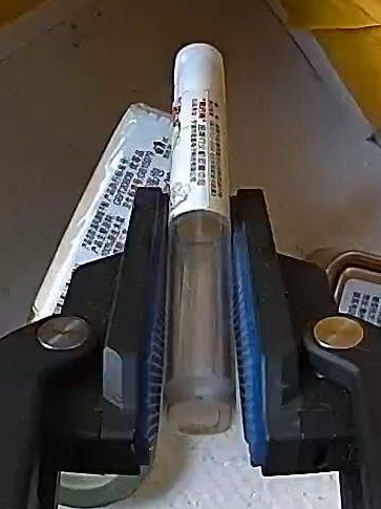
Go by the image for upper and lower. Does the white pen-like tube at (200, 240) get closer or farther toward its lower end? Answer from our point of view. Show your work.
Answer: Ends: lower (197, 434); upper (202, 44)
Axis, upper to lower (right, down, forward): [-0.02, 0.89, -0.45]
Result: closer
